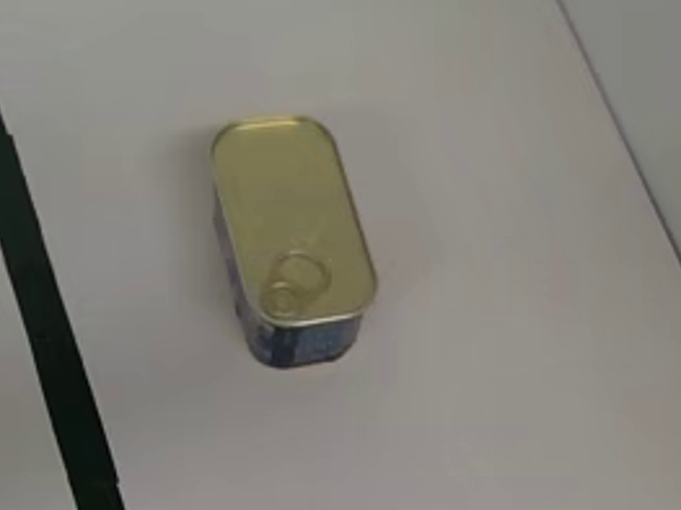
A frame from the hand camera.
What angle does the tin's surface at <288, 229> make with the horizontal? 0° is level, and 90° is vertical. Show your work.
Normal (right, down, forward): x=0.12, y=-0.50, z=-0.86
Up: x=0.14, y=-0.54, z=-0.83
Result: 3 degrees
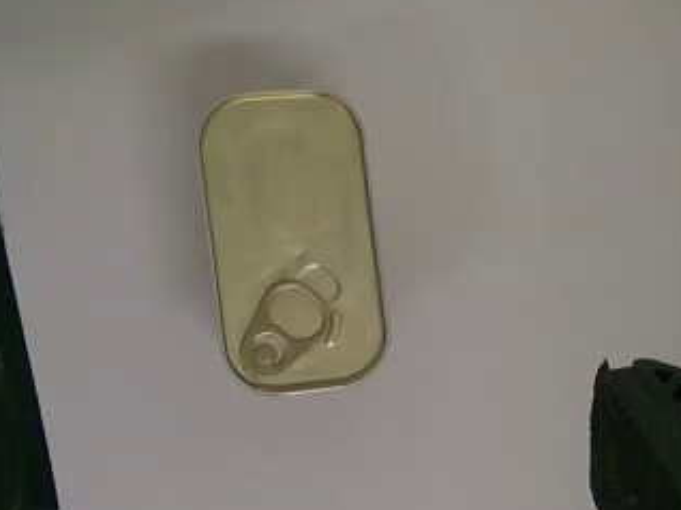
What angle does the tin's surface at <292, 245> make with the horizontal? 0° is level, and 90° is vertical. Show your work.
Normal (right, down, forward): x=0.14, y=-0.08, z=-0.99
Up: x=0.16, y=-0.13, z=-0.98
Result: 3 degrees
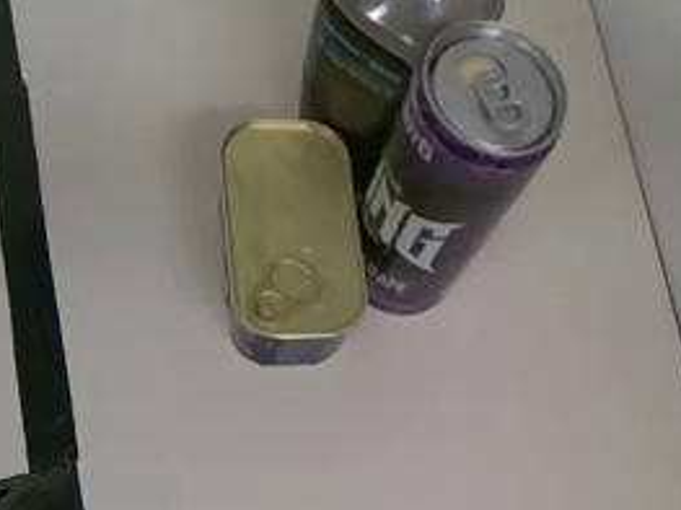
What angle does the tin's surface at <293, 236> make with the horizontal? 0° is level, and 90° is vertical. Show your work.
Normal (right, down, forward): x=0.14, y=-0.37, z=-0.92
Up: x=0.18, y=-0.42, z=-0.89
Result: 4 degrees
